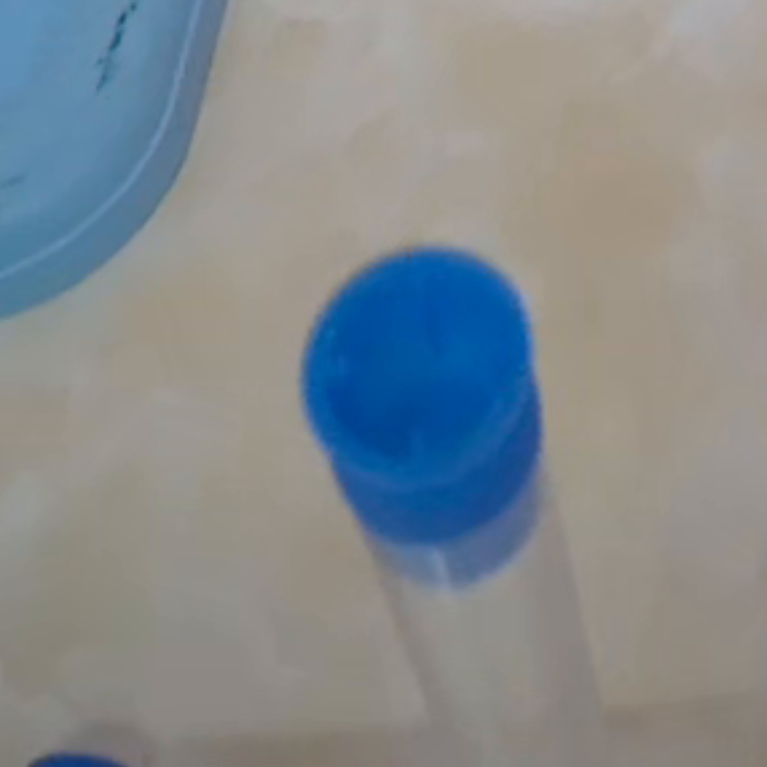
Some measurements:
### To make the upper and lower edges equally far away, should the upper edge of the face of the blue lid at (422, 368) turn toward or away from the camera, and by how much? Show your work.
Normal (right, down, forward): [-0.04, -0.20, -0.98]
Result: turn it toward the camera by 12 degrees

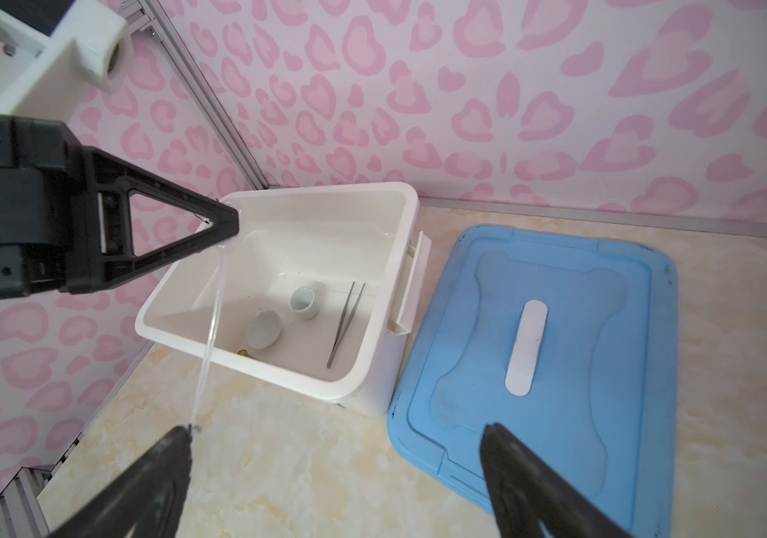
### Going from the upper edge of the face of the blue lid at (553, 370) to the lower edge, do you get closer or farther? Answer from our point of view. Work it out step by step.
Normal (right, down, forward): [-0.24, -0.59, -0.77]
Result: closer

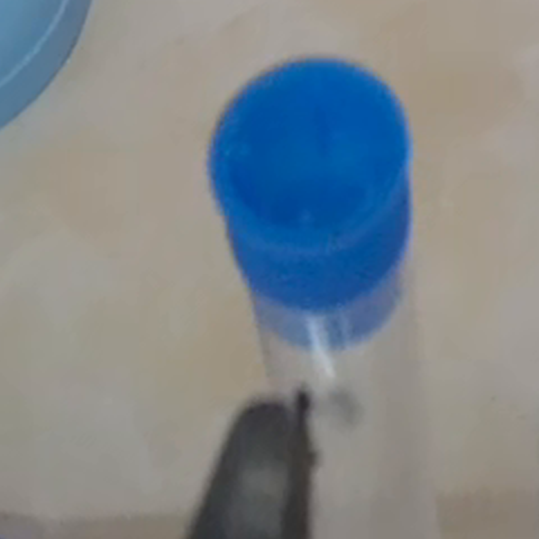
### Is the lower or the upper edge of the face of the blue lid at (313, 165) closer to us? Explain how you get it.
Normal (right, down, forward): [-0.16, -0.28, -0.95]
Result: the lower edge

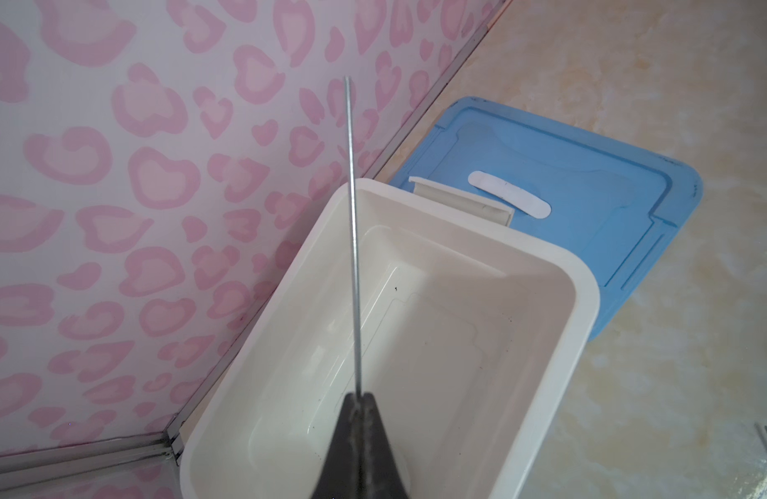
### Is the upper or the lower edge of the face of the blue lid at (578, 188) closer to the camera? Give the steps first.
Normal (right, down, forward): [-0.32, -0.36, -0.88]
Result: the lower edge

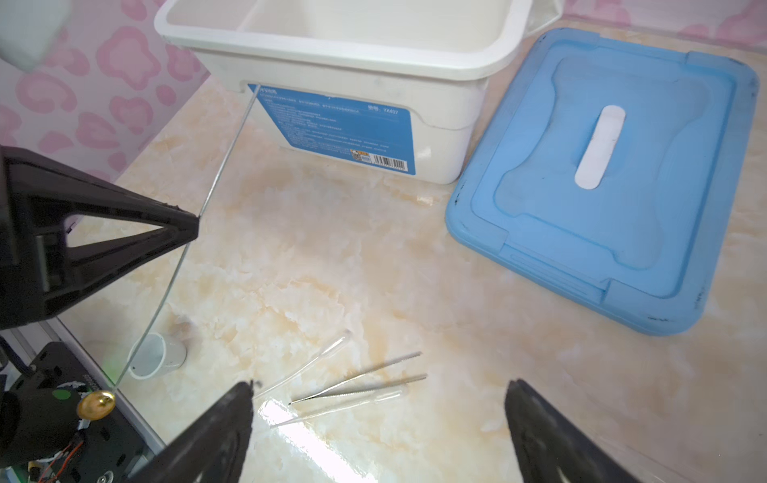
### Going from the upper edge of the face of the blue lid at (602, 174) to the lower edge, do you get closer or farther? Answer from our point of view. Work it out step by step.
Normal (right, down, forward): [-0.15, -0.38, -0.91]
Result: closer

